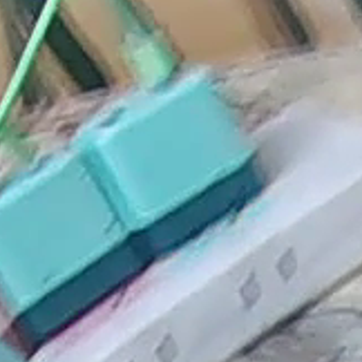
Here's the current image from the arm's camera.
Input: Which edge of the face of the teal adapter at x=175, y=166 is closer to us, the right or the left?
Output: The left edge.
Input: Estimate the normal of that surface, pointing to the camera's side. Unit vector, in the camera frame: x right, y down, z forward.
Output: [0.34, 0.11, -0.93]
